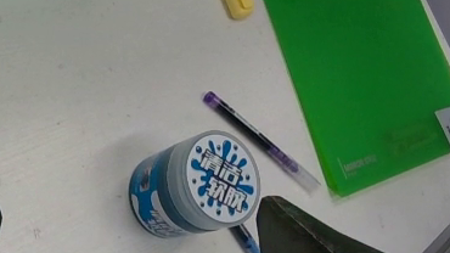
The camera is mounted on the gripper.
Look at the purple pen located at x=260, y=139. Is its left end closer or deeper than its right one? closer
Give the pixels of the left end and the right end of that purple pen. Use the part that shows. x=206, y=93 and x=315, y=188
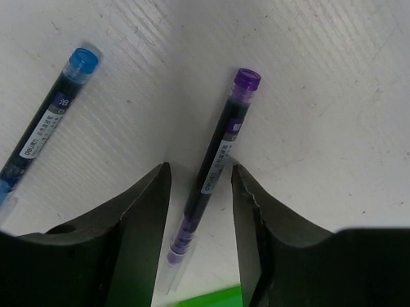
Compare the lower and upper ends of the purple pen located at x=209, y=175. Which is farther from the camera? lower
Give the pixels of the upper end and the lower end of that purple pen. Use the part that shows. x=251, y=70 and x=163, y=288
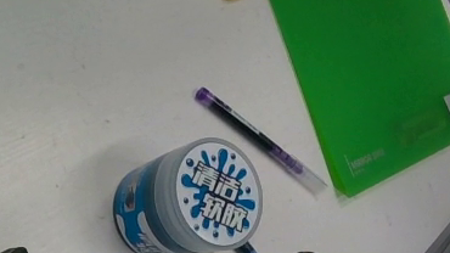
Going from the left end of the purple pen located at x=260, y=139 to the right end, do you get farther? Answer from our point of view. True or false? true
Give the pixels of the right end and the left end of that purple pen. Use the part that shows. x=323, y=190 and x=198, y=89
